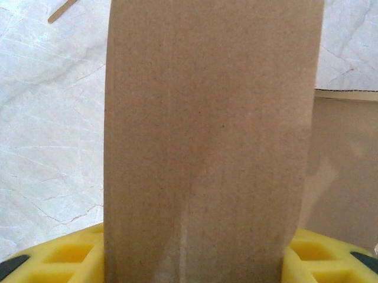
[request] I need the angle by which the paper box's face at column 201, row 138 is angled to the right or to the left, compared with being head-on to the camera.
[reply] 1° left
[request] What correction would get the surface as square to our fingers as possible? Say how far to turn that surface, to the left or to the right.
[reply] Turn it 5° right
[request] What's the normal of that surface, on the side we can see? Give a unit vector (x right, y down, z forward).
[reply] (-0.07, 0.11, -0.99)
